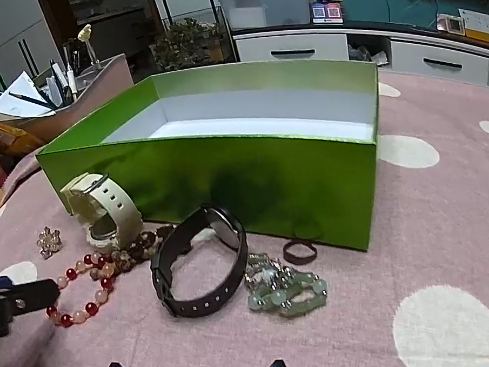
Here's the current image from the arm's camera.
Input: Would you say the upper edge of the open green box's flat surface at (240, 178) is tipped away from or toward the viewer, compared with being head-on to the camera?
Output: Toward.
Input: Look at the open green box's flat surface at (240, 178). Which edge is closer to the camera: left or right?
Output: Right.
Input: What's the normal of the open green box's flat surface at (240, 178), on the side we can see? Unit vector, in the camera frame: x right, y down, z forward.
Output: [-0.34, 0.55, -0.76]
